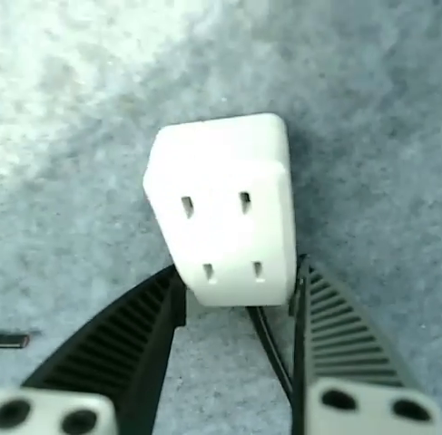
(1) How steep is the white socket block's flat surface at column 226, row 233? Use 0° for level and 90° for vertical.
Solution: 12 deg
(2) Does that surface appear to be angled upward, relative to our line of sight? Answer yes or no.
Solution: No
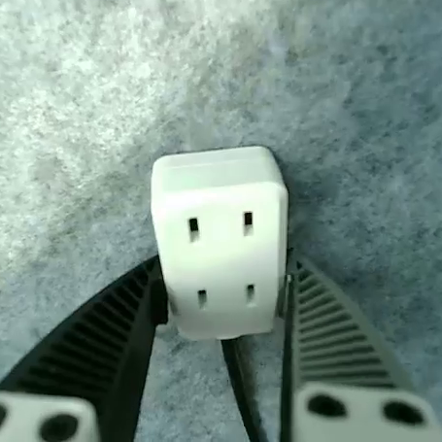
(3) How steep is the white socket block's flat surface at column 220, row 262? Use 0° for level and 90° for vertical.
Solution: 7 deg
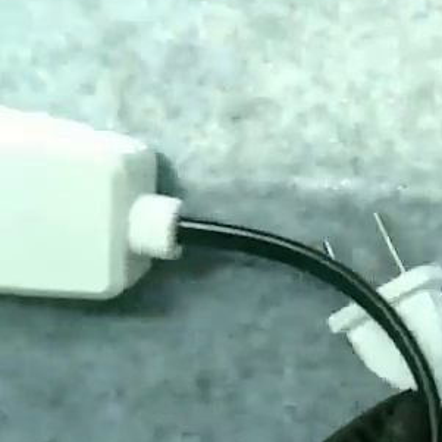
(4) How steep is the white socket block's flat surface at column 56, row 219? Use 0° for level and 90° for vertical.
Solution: 1 deg
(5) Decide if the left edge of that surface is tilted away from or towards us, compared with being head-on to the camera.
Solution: Away
